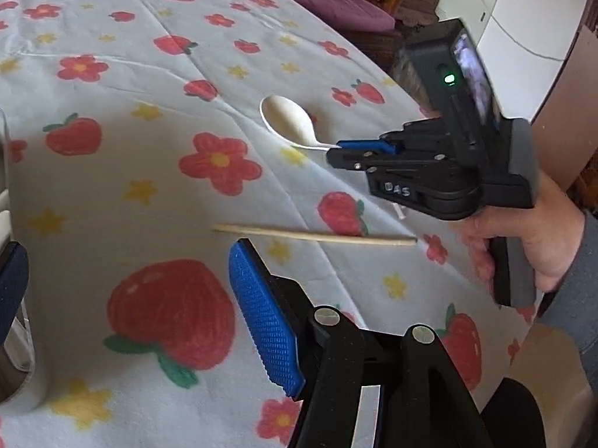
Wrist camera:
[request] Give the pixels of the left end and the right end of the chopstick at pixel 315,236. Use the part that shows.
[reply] 212,225 and 417,242
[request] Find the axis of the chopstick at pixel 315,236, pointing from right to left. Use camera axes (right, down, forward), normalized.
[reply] [-0.90, -0.10, -0.42]
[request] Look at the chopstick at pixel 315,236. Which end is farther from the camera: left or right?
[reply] right
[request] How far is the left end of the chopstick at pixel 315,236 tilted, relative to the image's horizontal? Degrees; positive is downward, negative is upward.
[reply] -5
